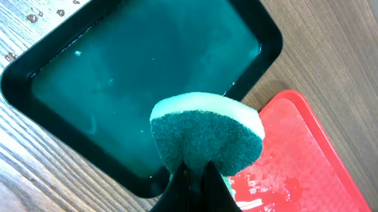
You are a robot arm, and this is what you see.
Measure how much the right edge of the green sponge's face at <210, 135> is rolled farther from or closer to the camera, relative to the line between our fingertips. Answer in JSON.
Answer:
{"direction": "closer", "degrees": 1}
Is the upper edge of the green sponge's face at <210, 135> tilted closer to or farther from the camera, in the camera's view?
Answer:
Closer.
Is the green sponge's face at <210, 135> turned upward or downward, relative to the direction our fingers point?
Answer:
Down.
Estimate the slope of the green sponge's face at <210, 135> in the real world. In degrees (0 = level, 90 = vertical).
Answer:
39°.
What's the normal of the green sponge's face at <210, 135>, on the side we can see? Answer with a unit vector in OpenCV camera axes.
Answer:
x=-0.07, y=0.59, z=-0.81
